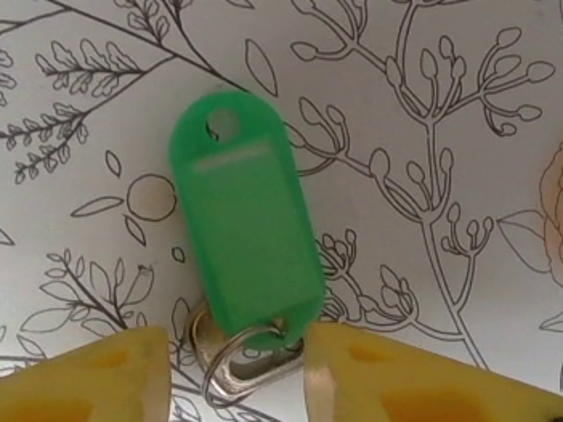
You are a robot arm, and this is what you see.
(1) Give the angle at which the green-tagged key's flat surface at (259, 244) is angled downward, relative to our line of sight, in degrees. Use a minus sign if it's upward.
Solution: 16
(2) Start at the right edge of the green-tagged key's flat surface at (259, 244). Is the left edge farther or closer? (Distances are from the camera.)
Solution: closer
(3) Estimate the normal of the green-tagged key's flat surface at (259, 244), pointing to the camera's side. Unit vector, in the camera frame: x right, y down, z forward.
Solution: (0.19, 0.22, -0.96)
